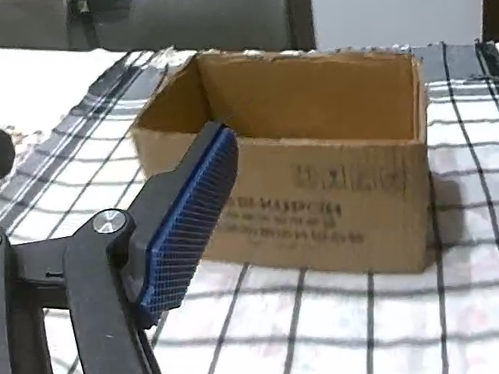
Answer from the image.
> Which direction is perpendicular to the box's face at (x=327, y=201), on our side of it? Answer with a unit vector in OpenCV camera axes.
x=-0.29, y=0.67, z=-0.68
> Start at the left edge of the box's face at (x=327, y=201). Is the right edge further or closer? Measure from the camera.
closer
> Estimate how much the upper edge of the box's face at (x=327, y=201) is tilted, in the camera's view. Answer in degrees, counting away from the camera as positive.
-45
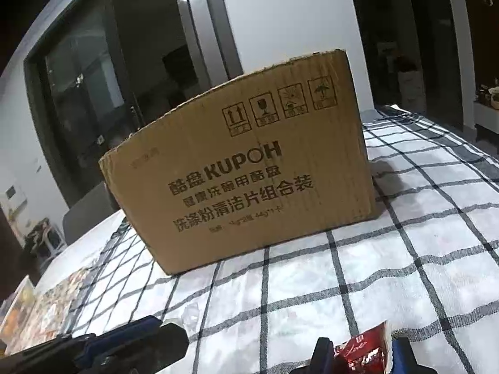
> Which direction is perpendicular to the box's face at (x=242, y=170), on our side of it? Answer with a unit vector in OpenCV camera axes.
x=-0.16, y=0.44, z=-0.88
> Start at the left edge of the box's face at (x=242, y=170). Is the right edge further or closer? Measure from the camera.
closer
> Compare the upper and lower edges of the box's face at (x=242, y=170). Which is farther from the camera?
the lower edge
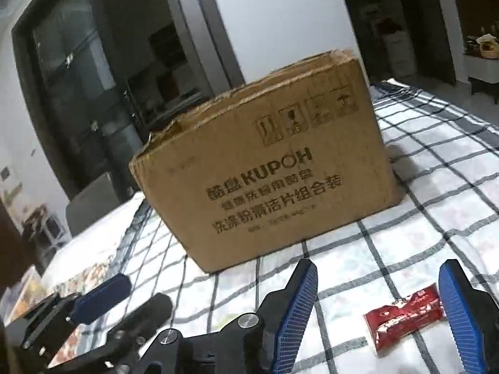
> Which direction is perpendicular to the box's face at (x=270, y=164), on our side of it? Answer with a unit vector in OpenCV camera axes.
x=-0.11, y=0.51, z=-0.85
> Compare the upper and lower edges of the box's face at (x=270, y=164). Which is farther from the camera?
the lower edge
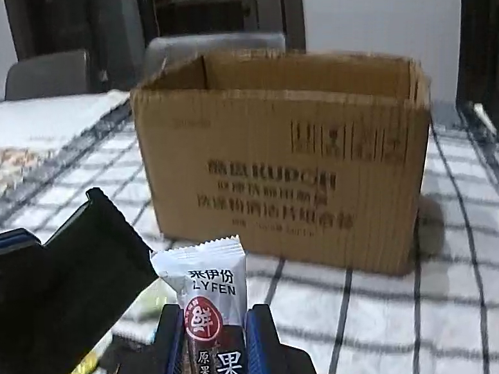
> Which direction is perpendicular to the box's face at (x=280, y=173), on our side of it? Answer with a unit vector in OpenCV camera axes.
x=-0.34, y=0.52, z=-0.79
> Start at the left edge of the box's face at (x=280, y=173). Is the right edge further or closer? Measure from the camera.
closer
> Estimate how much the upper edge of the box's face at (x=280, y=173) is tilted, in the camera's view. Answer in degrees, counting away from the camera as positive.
-31
